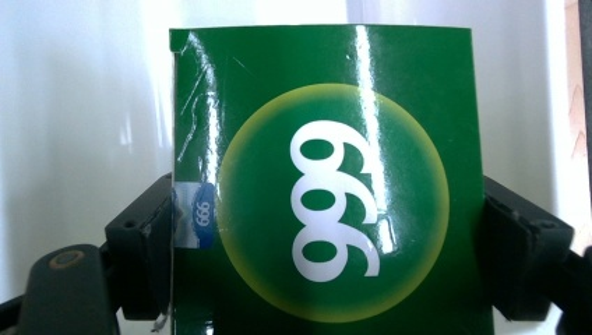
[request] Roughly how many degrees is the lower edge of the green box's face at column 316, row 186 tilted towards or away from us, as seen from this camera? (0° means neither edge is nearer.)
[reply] 0 degrees
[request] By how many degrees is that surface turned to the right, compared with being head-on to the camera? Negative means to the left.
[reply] 5
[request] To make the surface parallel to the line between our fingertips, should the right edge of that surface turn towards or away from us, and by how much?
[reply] turn it 1 degree towards us
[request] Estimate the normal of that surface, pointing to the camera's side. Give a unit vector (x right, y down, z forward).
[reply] (0.03, -0.05, -1.00)
